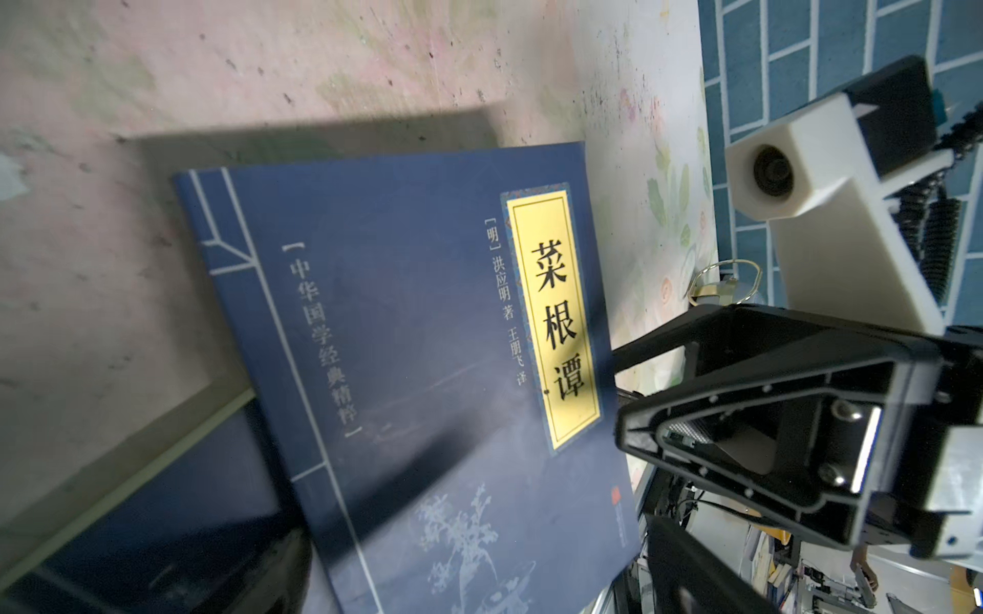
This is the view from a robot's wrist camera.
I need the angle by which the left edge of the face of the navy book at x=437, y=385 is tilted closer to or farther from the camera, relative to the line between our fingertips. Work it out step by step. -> Normal (right, down, forward): x=0.60, y=-0.04, z=-0.80
Line between the fingertips: x=1.00, y=0.00, z=0.05
Result: Closer by 34 degrees
